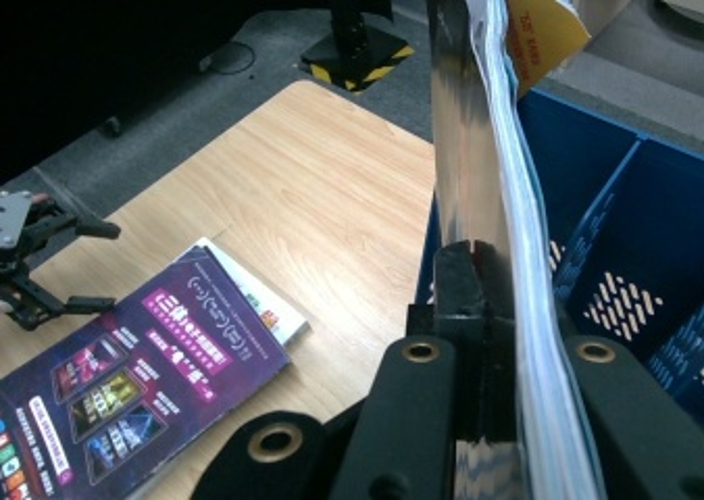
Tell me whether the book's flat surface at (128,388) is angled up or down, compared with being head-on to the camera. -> Up.
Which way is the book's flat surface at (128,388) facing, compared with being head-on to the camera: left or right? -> Left.
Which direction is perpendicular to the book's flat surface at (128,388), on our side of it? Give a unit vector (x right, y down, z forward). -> x=-0.21, y=-0.54, z=-0.82
